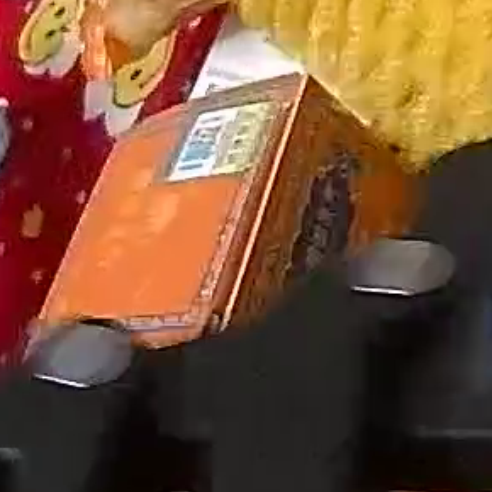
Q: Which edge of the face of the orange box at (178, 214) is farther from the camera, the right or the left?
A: left
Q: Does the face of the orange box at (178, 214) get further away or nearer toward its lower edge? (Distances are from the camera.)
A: nearer
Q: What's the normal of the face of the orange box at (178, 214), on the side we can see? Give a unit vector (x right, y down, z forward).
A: (-0.66, -0.52, -0.54)
